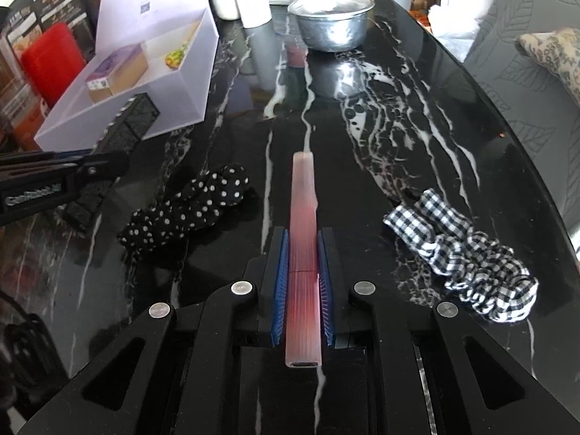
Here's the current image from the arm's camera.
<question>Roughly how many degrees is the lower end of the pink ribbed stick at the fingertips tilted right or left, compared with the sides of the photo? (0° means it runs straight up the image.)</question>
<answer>0°</answer>
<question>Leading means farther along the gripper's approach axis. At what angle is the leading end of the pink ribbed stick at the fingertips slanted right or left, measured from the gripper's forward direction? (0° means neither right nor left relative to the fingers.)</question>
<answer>right by 1°</answer>
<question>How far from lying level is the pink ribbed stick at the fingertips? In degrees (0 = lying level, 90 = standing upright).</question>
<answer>6°</answer>
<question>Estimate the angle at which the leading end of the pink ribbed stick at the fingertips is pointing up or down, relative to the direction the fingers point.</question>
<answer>up by 29°</answer>
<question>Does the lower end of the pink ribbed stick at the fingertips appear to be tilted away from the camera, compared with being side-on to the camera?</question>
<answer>no</answer>
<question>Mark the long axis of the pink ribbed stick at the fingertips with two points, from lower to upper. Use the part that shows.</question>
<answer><302, 366> and <304, 152></answer>
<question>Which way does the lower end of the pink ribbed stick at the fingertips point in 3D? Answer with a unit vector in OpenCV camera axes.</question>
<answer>[-0.04, 0.82, -0.57]</answer>
